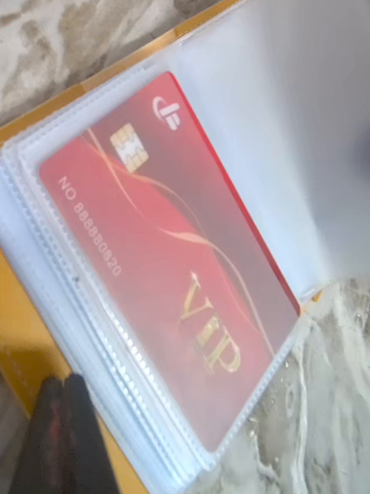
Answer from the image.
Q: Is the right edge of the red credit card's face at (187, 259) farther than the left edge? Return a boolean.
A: True
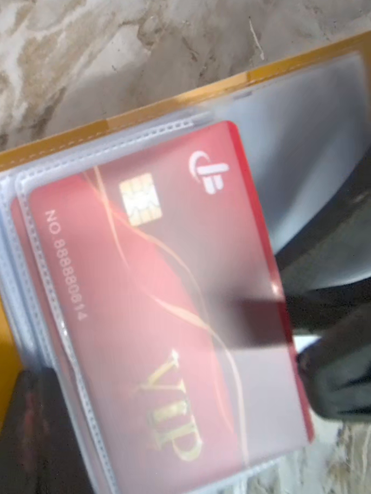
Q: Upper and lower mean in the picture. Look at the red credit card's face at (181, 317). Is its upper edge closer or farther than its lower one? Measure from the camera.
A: Closer.
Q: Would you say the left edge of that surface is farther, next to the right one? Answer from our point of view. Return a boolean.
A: False
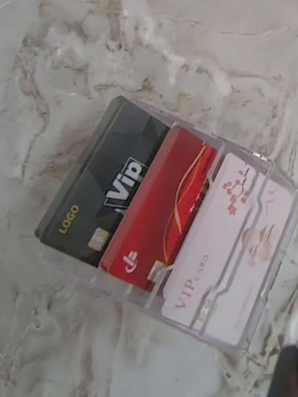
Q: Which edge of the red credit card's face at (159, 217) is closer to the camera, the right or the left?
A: Left.
